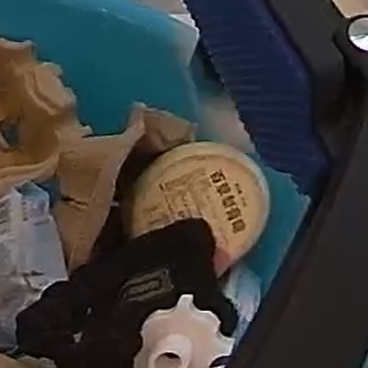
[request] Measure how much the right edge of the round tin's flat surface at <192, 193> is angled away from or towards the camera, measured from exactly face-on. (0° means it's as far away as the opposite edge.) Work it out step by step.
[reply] Normal (right, down, forward): x=0.08, y=0.06, z=-1.00
Result: 5 deg away.
